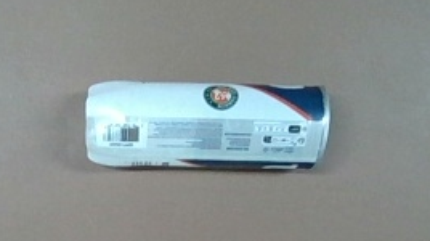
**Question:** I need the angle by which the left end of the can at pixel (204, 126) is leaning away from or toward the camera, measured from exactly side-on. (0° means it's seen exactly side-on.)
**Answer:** 5 degrees toward

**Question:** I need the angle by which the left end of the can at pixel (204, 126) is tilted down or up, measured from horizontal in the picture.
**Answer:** 1 degree up

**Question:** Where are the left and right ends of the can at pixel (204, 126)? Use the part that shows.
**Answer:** (85, 125) and (329, 128)

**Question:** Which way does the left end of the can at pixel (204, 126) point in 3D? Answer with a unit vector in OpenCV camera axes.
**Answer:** (-0.99, -0.03, -0.10)

